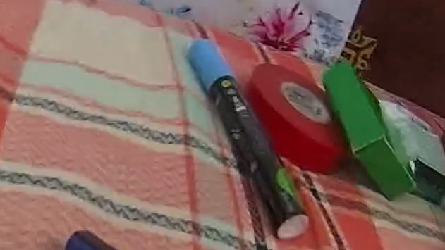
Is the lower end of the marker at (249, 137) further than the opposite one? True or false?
false
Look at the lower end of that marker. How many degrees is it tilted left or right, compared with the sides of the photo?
27 deg right
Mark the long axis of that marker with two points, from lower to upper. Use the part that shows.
(295, 237) and (194, 41)
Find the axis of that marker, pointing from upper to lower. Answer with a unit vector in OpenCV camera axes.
(0.34, 0.62, -0.71)
